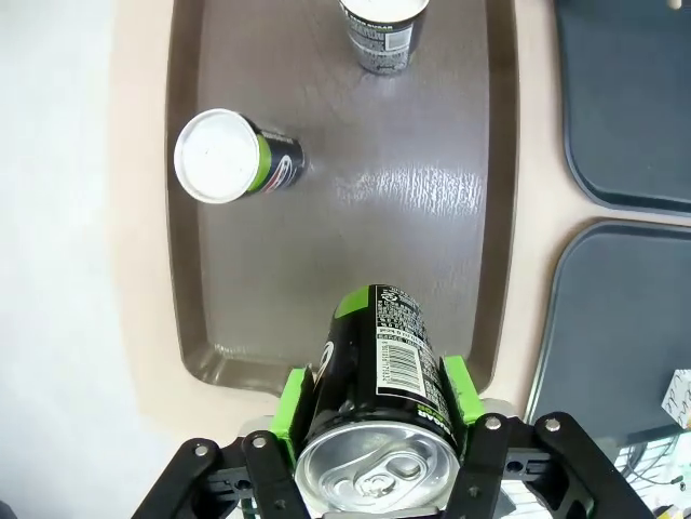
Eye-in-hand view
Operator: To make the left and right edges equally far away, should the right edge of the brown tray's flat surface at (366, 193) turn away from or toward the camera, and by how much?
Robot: turn it 2° away from the camera
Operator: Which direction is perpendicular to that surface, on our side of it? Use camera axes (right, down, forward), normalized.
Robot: (-0.08, 0.24, -0.97)
